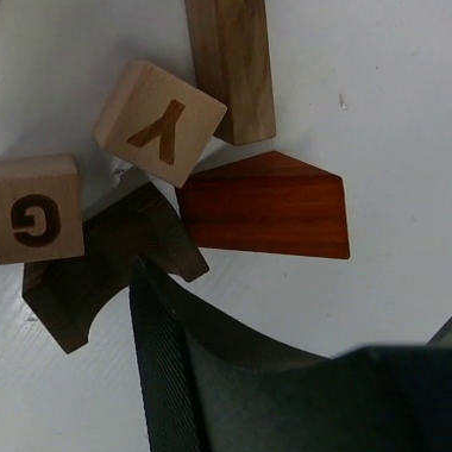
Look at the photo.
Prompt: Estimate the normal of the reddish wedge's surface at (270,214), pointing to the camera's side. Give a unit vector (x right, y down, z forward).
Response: x=-0.39, y=0.44, z=-0.81

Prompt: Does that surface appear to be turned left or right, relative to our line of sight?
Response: left

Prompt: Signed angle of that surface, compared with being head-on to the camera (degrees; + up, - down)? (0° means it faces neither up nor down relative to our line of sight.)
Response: -26

